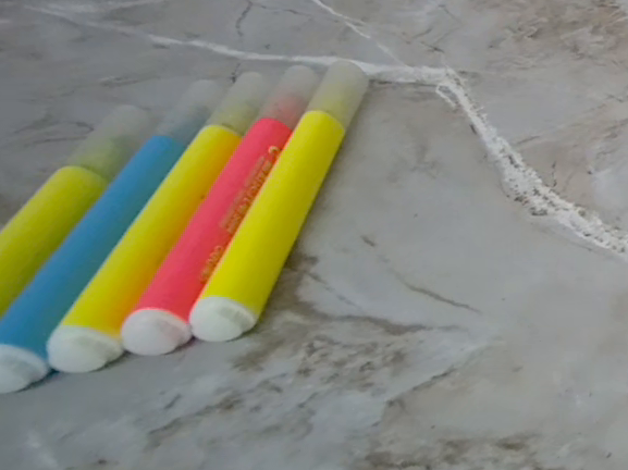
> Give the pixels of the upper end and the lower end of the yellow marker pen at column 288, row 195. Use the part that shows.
column 355, row 65 and column 213, row 341
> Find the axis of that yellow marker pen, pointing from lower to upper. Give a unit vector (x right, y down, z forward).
[0.23, -0.67, 0.70]
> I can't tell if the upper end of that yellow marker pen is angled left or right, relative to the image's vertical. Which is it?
right
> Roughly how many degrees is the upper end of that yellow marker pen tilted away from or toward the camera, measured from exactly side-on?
away by 48°
